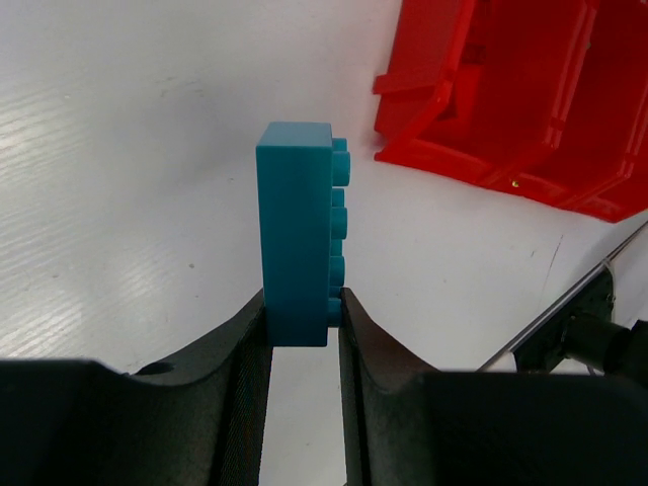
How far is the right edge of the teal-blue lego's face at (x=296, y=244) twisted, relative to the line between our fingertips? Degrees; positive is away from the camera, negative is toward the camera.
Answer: 3
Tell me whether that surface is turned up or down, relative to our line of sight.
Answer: down
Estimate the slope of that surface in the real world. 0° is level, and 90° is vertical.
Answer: 28 degrees
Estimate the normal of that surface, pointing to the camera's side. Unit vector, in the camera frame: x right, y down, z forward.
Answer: x=0.05, y=0.45, z=-0.89
